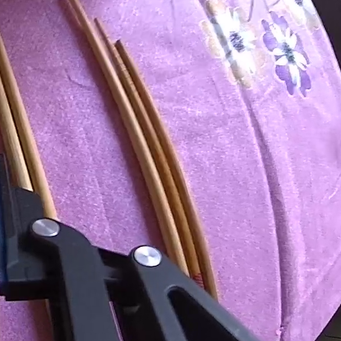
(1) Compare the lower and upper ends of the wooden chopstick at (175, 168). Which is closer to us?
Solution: The upper end.
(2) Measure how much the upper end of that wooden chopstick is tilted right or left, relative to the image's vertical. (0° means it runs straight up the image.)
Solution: 20 degrees left.
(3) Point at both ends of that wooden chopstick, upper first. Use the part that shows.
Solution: (118, 40) and (214, 300)
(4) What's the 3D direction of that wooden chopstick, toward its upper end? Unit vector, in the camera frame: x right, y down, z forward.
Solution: [-0.39, -0.91, -0.16]
